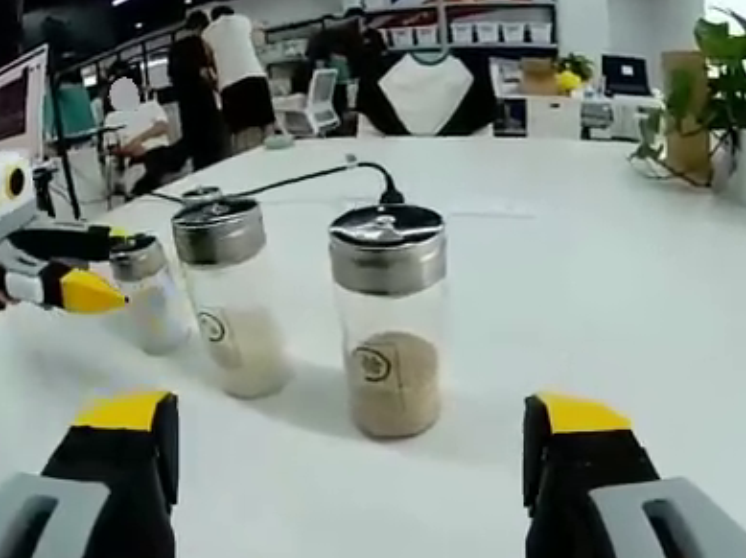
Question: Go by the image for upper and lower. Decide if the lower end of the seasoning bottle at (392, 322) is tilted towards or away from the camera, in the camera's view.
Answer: away from the camera

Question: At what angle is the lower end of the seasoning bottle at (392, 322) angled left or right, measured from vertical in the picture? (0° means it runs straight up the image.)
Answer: right by 1°

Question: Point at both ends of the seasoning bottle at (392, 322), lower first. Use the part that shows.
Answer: (393, 436) and (388, 206)

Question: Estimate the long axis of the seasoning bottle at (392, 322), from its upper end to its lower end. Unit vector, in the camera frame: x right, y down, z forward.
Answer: (0.05, 0.89, 0.46)

